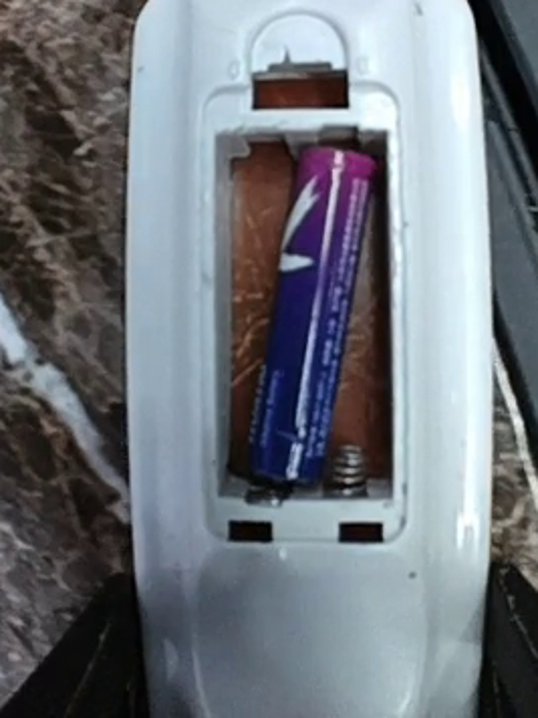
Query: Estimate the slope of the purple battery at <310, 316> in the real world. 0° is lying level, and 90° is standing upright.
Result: 5 degrees
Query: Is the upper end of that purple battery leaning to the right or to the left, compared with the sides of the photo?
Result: To the right
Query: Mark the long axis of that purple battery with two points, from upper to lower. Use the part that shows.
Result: <338, 148> and <280, 482>
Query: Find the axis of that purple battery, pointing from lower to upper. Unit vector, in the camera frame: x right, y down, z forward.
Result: (0.17, -0.98, -0.09)
